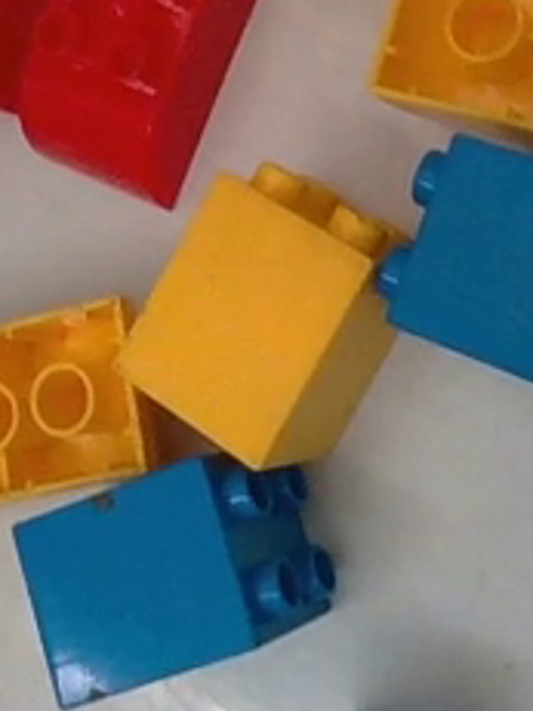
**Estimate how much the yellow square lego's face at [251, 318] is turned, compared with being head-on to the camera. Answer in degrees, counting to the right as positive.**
-24

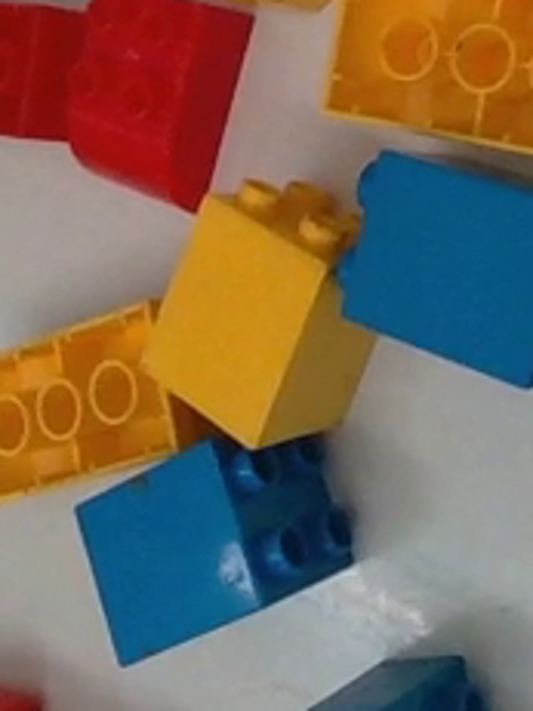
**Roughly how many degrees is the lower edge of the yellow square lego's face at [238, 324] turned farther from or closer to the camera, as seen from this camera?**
farther from the camera by 4°

